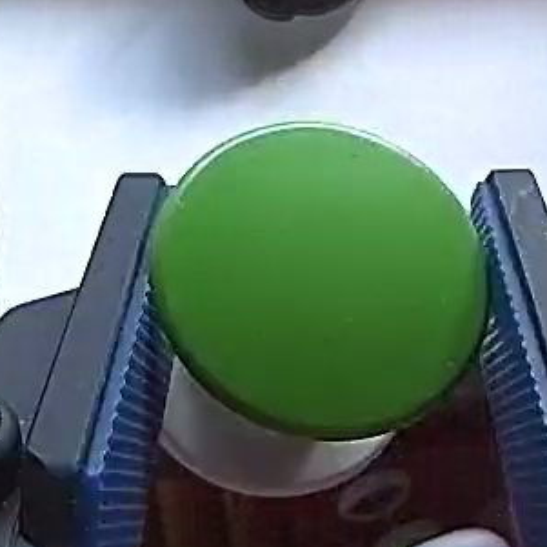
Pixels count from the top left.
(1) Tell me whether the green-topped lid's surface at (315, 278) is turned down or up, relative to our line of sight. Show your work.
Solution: Normal (right, down, forward): (0.11, -0.36, -0.93)
Result: Up.
